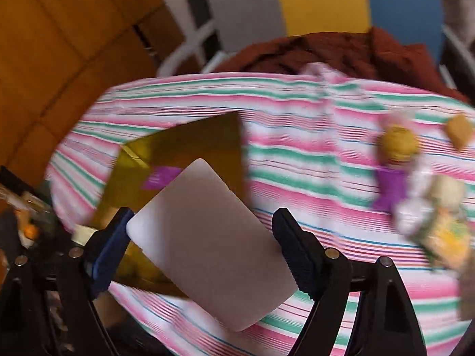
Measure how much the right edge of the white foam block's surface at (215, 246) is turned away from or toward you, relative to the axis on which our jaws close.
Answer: 0°.
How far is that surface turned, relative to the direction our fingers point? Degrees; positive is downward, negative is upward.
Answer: -36
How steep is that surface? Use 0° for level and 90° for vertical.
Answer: 31°.
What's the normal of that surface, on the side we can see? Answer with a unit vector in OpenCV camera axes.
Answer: (0.16, -0.24, -0.96)
